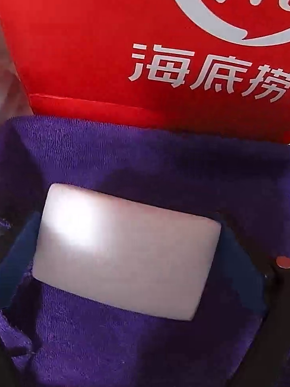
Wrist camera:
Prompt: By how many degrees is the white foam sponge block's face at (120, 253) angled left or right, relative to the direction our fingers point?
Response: 7 degrees left

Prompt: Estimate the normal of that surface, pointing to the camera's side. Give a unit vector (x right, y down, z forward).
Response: (-0.02, -0.07, -1.00)

